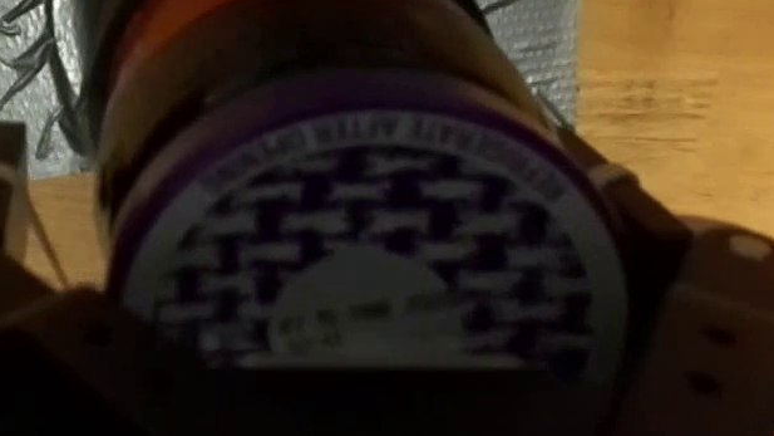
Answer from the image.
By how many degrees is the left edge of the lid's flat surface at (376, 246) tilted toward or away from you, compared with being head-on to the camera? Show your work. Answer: Normal (right, down, forward): [0.23, 0.47, -0.85]
Result: 15 degrees toward me
